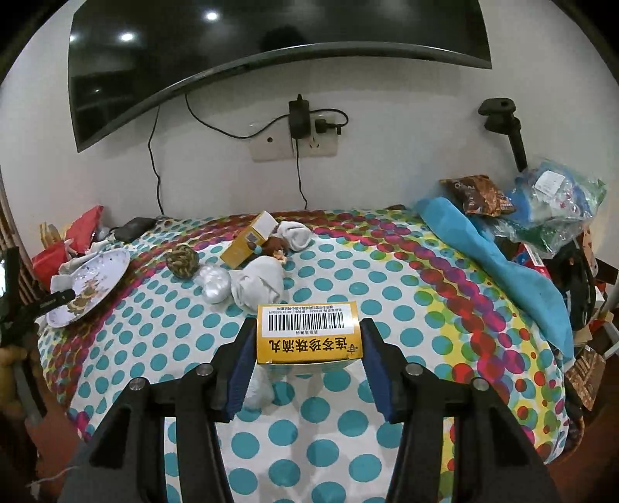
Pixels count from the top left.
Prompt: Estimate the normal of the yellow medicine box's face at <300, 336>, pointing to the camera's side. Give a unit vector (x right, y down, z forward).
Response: (-0.02, -0.66, -0.75)

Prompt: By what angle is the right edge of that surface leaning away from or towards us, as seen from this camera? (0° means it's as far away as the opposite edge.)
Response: Towards by 3 deg

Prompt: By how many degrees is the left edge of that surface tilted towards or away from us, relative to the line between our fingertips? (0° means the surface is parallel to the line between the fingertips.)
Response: Away by 1 deg

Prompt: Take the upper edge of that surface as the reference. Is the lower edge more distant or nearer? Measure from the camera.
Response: Nearer

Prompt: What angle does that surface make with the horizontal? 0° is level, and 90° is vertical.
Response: 17 deg

